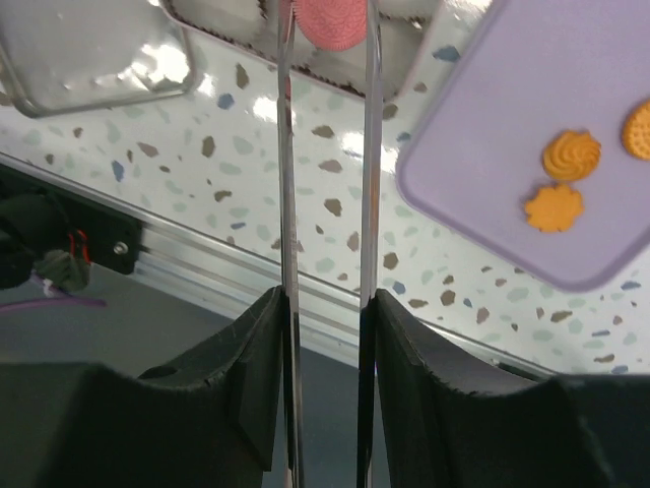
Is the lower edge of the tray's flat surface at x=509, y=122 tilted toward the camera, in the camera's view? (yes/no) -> No
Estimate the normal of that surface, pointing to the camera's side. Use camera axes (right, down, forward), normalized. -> (-0.17, 0.44, -0.88)
